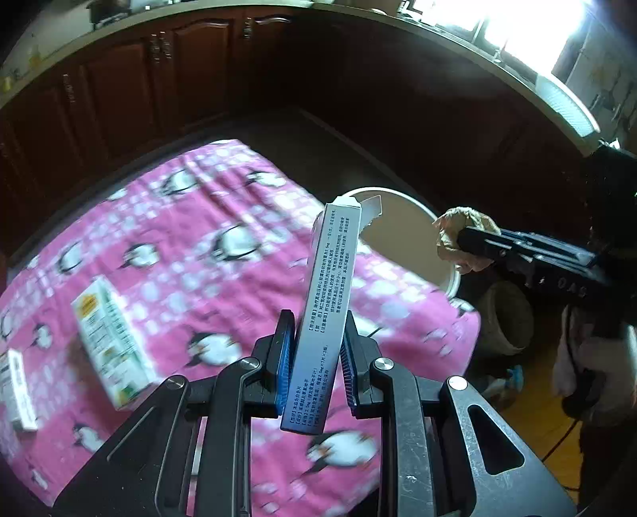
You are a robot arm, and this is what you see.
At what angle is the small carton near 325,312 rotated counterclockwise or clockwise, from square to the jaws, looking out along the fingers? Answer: Clockwise by 12°.
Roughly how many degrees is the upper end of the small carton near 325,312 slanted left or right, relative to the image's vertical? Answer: Right by 10°.
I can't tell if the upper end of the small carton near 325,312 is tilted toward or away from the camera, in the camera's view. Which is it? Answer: Away from the camera.
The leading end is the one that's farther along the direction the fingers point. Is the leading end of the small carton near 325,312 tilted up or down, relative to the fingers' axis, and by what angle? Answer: Up by 55°.
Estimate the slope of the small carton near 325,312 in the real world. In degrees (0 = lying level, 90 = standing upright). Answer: 11°.
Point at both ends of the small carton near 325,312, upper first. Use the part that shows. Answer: 344,189 and 302,434
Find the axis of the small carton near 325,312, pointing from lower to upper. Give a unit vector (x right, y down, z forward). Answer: (0.17, -0.92, 0.35)
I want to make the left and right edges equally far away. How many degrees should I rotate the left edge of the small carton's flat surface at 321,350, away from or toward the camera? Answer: Turn it away from the camera by 4°.
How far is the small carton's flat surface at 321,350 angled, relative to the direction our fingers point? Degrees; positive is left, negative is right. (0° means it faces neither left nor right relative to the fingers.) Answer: -2
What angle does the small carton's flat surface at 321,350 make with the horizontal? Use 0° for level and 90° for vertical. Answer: 11°.
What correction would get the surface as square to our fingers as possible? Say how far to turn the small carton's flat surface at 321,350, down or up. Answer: Turn it down by 36°.
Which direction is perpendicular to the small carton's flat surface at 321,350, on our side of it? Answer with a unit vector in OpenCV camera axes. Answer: (0.05, -0.36, -0.93)
